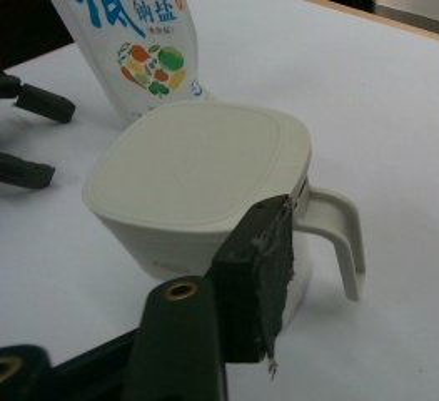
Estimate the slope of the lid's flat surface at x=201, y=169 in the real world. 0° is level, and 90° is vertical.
1°
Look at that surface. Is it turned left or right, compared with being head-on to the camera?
left
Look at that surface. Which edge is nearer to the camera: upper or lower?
the lower edge
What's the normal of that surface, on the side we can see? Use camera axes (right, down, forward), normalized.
[-0.28, -0.62, -0.73]
